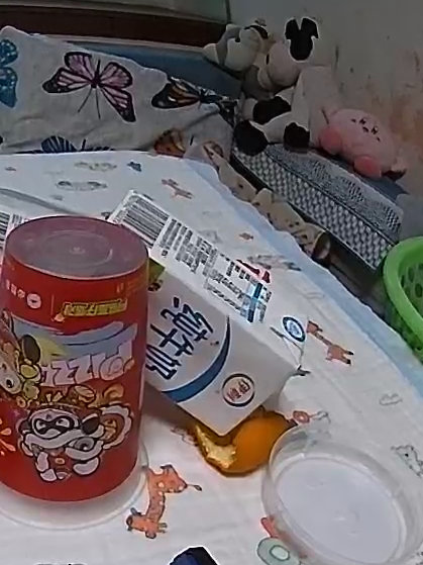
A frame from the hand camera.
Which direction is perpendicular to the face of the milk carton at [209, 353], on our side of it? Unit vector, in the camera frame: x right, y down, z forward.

(-0.24, 0.53, -0.82)

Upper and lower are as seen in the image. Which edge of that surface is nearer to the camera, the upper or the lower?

the upper edge

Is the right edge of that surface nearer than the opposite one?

yes

